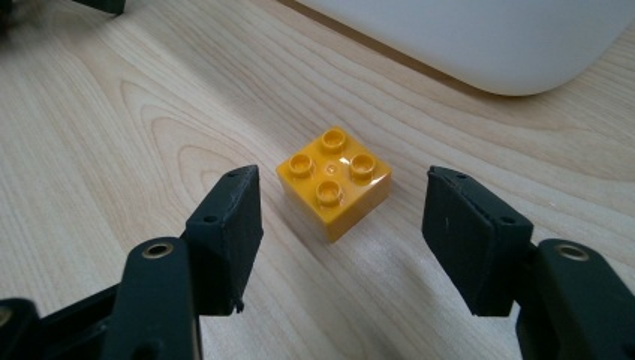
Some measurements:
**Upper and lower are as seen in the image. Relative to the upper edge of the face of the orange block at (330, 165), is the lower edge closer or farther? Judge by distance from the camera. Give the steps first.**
Normal (right, down, forward): [-0.09, -0.53, -0.85]
Result: Closer.

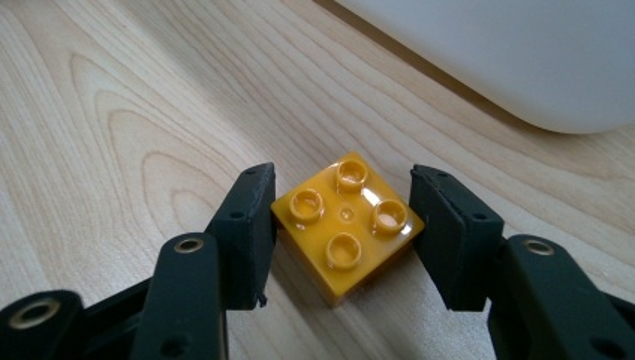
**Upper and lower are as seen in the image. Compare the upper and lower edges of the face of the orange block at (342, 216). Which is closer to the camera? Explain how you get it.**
Normal (right, down, forward): [0.02, -0.51, -0.86]
Result: Lower.

